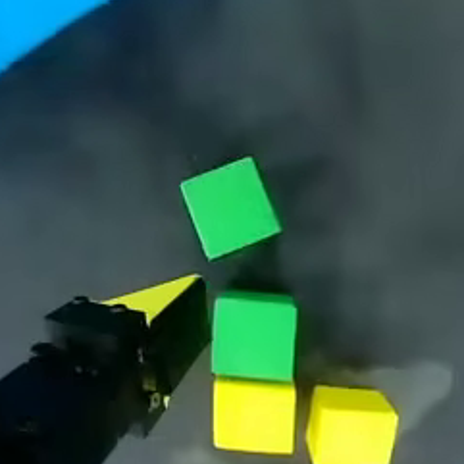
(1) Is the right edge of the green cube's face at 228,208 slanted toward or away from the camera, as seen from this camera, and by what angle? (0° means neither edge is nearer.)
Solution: 7 deg toward the camera
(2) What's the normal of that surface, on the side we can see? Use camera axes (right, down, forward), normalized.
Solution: x=-0.11, y=0.00, z=-0.99
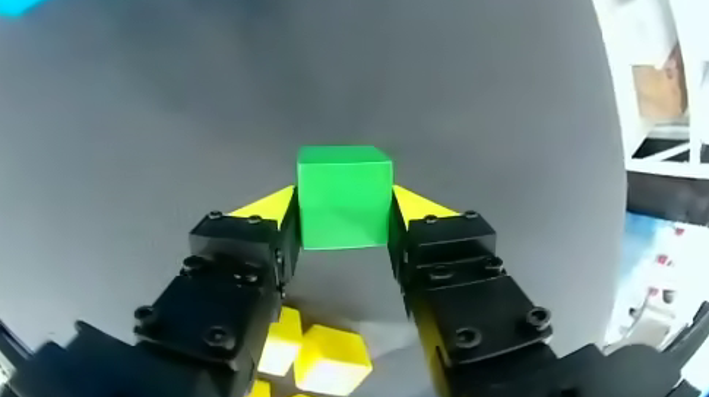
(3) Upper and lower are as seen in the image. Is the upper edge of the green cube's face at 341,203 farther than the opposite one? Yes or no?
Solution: no
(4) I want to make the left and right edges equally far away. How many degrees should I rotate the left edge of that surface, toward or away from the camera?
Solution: turn it 4 deg away from the camera
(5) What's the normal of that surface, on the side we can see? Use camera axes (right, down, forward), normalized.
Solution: x=0.11, y=0.38, z=-0.92
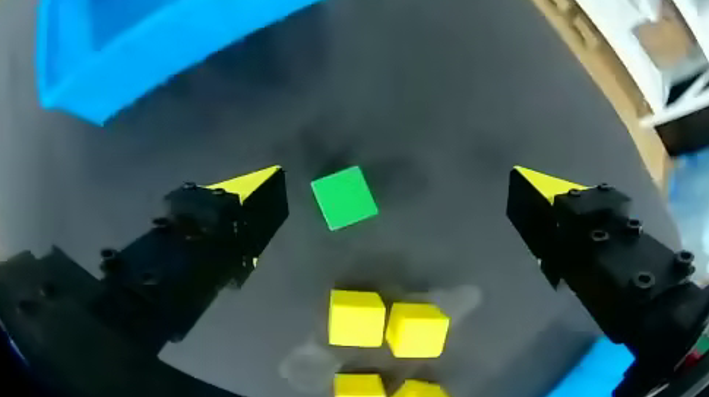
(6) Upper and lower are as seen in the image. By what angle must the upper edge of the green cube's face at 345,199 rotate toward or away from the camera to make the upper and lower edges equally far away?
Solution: turn it 4 deg away from the camera
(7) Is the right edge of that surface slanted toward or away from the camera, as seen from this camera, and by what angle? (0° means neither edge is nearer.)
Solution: 3 deg away from the camera
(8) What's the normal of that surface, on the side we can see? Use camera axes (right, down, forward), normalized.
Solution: x=0.08, y=0.06, z=-0.99
